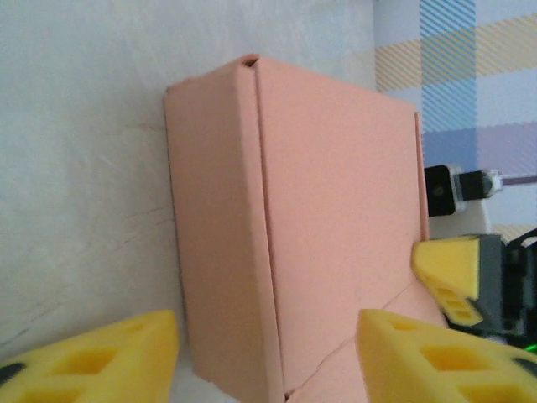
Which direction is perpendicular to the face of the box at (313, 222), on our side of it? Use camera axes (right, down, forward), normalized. x=0.75, y=0.00, z=-0.66
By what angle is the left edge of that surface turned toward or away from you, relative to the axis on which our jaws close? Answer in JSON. {"direction": "toward", "degrees": 48}
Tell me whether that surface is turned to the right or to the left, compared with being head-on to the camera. right
